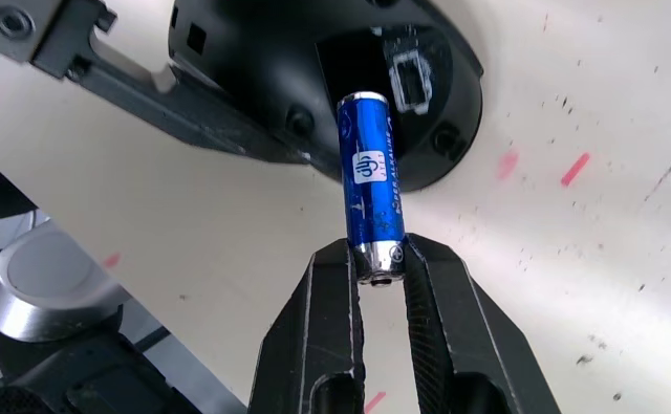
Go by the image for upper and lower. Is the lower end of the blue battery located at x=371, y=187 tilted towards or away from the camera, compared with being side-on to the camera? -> towards
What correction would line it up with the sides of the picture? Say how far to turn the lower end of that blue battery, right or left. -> turn it 8 degrees left
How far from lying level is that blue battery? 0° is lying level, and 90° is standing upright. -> 16 degrees
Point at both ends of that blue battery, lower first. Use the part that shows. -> x=385, y=280 and x=358, y=91
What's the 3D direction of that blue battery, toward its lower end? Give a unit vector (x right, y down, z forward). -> (0.11, 0.95, -0.30)
